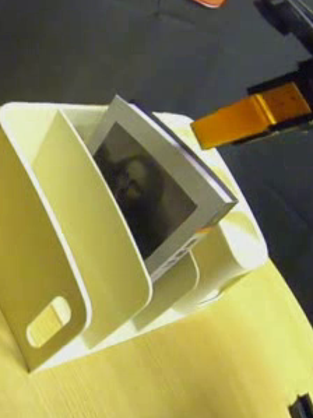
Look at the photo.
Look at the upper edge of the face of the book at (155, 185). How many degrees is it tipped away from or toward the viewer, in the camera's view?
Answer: 3° toward the viewer
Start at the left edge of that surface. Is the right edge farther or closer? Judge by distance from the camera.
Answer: closer
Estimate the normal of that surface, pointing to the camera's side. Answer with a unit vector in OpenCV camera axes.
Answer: x=-0.62, y=0.07, z=-0.78
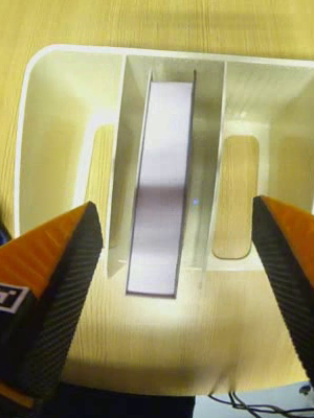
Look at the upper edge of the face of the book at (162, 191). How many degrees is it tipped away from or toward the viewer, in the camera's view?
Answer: 6° away from the viewer
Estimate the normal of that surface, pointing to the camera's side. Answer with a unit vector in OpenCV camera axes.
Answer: x=-0.25, y=-0.04, z=-0.97
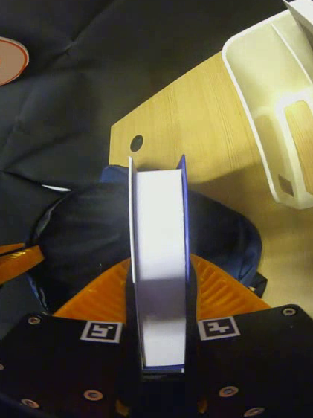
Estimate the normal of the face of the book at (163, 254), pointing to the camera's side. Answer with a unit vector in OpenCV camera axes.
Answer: x=-0.02, y=-0.10, z=-0.99
